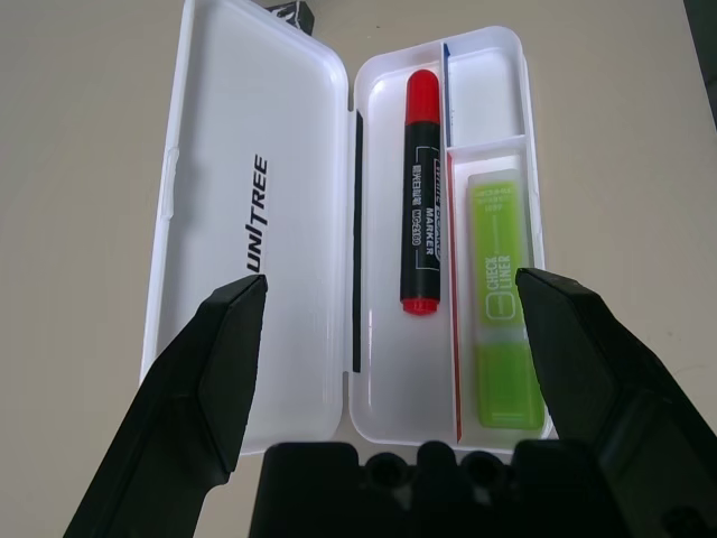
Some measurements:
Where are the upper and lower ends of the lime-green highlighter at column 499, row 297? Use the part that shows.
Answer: column 493, row 171 and column 504, row 428
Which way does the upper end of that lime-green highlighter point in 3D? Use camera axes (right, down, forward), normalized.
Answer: [0.03, -0.97, 0.24]
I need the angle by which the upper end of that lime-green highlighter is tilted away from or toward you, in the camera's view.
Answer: 11° away.
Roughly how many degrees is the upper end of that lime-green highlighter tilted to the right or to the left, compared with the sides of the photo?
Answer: 2° left.
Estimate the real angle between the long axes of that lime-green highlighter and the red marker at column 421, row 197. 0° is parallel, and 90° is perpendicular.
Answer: 0°.
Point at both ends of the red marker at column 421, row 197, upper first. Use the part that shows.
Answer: column 422, row 70 and column 420, row 315
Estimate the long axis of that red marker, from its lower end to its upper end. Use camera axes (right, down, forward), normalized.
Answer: [0.04, -0.97, 0.24]
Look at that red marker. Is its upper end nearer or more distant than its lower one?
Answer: More distant.
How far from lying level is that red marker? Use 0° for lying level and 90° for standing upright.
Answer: 1°.
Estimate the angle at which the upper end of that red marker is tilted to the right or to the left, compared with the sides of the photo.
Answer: 0°.
